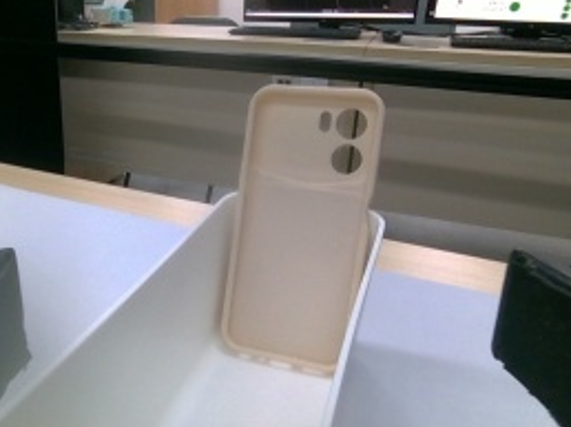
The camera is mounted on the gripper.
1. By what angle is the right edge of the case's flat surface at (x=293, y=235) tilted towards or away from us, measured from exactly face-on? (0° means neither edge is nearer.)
8 degrees towards
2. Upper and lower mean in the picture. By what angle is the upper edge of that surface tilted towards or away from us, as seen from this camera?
3 degrees towards
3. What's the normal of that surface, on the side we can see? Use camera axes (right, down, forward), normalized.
(-0.15, 0.01, -0.99)
